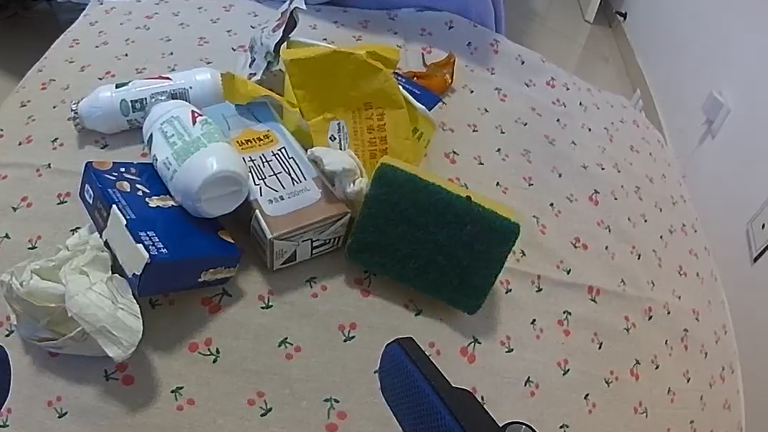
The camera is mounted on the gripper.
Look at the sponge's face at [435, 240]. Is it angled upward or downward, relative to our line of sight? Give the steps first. Normal (right, down, forward): [-0.10, 0.32, -0.94]
Result: down
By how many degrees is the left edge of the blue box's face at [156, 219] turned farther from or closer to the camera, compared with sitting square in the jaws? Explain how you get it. Normal (right, down, forward): [0.49, -0.80, -0.34]
Line between the fingertips: [0.91, 0.00, 0.41]
Result: closer by 18°
